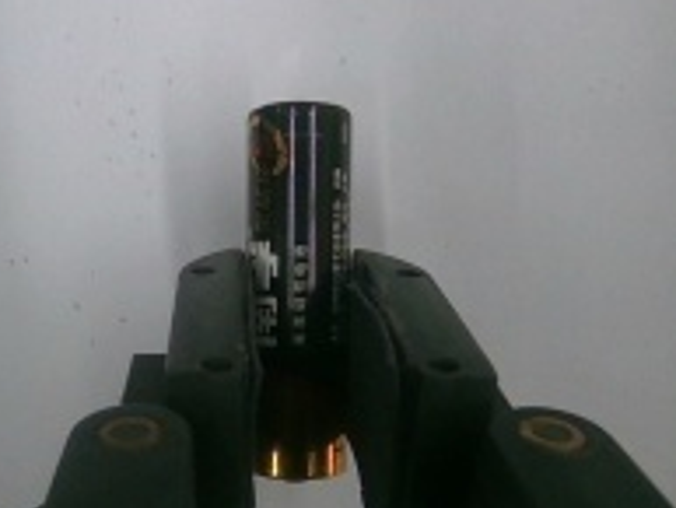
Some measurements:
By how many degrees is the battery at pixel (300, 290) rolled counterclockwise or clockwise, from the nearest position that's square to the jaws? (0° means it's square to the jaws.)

2 degrees CCW

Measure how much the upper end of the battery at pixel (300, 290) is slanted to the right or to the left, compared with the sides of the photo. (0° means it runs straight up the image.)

1 degree left

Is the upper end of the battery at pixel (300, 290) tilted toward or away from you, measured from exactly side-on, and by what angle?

5 degrees toward

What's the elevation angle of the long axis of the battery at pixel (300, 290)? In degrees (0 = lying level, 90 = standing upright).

1 degree

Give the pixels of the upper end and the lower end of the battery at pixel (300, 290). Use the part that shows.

(297, 102) and (303, 478)

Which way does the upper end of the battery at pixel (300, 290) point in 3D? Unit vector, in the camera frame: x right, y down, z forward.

x=-0.01, y=-1.00, z=-0.03

